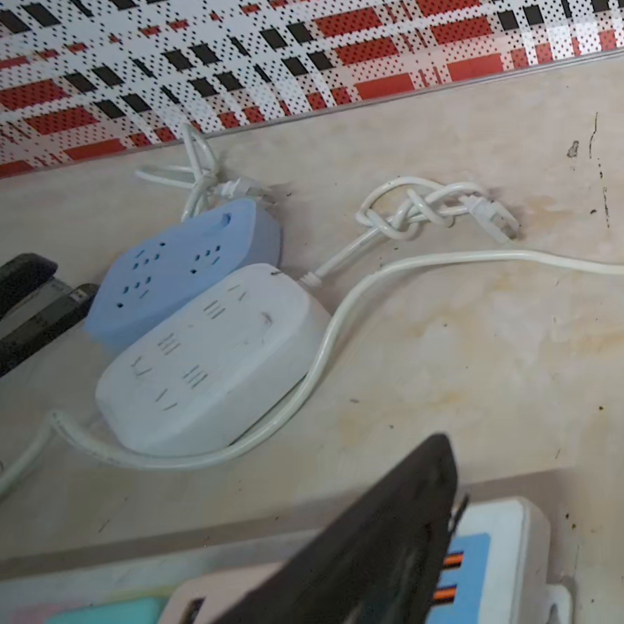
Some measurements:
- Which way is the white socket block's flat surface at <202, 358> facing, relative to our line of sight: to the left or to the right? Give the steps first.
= Normal (right, down, forward): (-0.57, -0.59, -0.57)
Result: Left.
